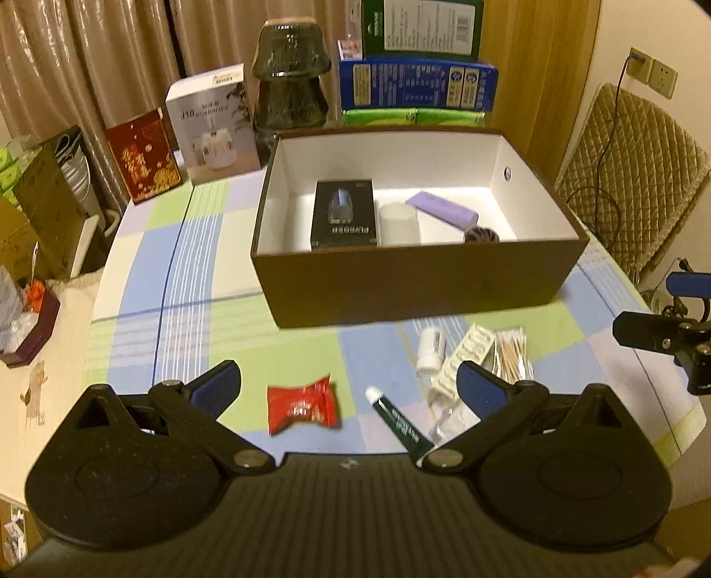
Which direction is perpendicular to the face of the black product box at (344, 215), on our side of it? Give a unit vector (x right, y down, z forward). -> [-0.01, -0.60, -0.80]
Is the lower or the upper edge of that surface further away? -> upper
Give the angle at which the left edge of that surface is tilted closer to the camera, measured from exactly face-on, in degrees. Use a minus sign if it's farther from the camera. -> -3
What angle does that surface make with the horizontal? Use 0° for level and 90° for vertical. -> 1 deg
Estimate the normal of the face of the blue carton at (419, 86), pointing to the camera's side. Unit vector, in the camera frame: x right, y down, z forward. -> [0.07, 0.79, -0.61]
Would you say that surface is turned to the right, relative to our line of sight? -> yes
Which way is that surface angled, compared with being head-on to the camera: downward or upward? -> down
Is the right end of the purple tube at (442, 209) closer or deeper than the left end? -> closer
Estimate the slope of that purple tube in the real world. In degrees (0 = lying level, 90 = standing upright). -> 10 deg
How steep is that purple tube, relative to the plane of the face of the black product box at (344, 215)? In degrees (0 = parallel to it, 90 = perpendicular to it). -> 10 deg
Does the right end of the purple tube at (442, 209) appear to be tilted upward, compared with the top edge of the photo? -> no
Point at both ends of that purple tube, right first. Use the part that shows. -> (476, 224) and (407, 194)
